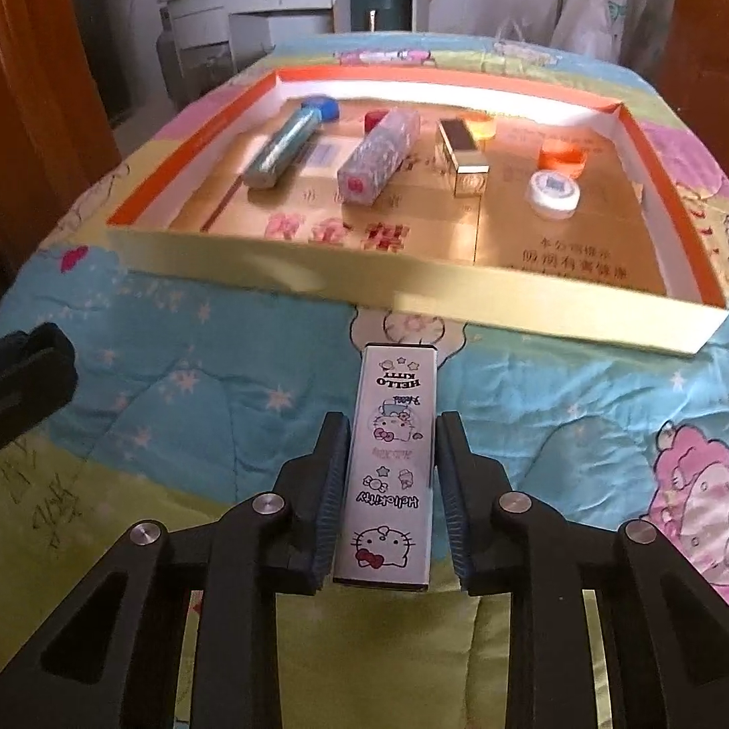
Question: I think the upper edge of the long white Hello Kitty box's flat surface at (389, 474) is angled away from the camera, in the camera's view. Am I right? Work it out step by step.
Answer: Normal (right, down, forward): (-0.09, -0.54, -0.84)
Result: yes

